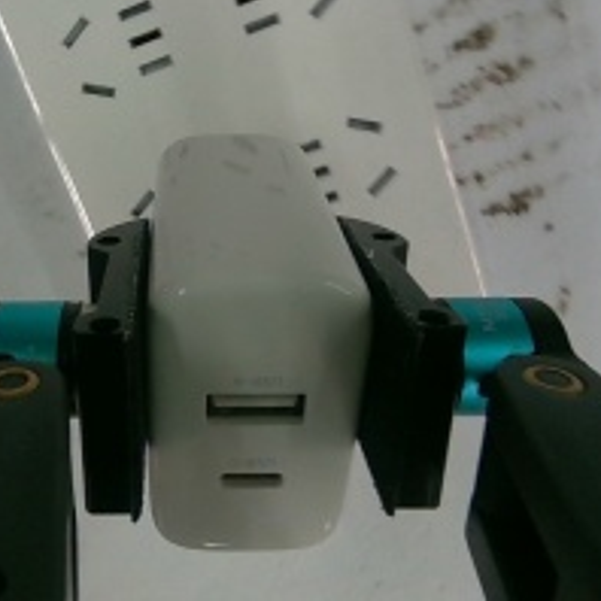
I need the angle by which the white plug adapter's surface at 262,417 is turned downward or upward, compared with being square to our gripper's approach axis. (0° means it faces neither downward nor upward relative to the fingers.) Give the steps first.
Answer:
Normal (right, down, forward): [0.19, 0.44, -0.88]
Fingers: [-0.18, -0.40, 0.90]
Result: Down by 3 degrees.
